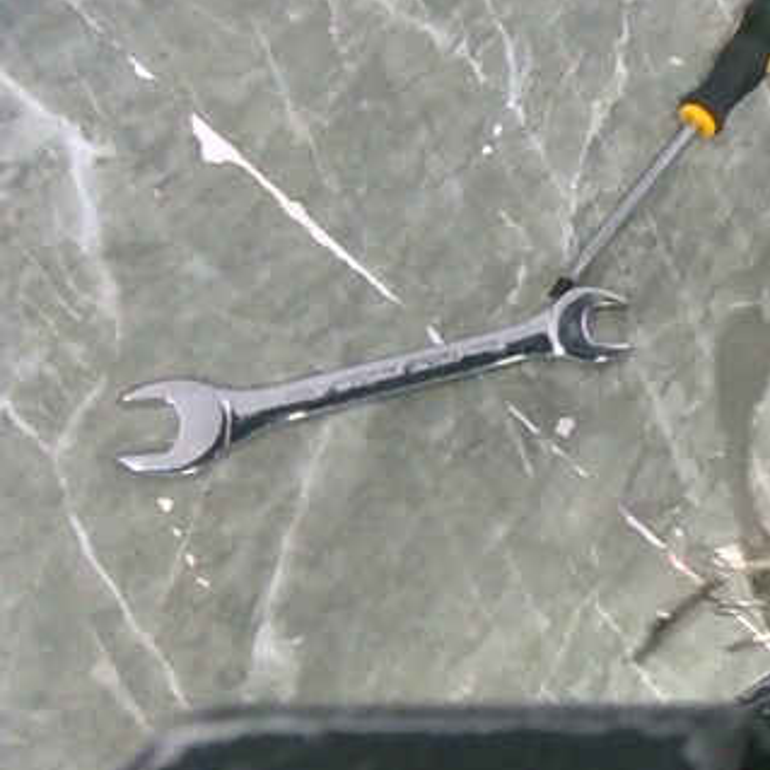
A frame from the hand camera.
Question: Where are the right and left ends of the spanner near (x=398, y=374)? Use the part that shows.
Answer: (x=629, y=317) and (x=112, y=443)

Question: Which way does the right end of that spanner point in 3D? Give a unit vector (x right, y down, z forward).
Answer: x=0.96, y=-0.28, z=-0.03

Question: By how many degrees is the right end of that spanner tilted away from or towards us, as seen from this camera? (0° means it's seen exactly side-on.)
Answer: Towards by 1°

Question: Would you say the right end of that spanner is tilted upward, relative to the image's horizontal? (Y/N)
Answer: Y

